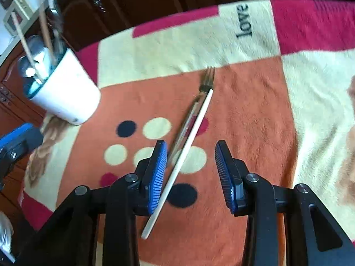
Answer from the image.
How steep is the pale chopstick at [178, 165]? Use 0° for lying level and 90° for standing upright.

0°

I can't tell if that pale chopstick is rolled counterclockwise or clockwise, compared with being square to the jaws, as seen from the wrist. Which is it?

CW

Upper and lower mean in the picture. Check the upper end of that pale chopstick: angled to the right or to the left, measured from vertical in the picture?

Right

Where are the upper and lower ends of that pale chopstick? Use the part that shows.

[211, 89] and [143, 239]

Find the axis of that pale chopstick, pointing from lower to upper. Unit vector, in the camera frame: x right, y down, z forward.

(0.41, -0.88, 0.24)

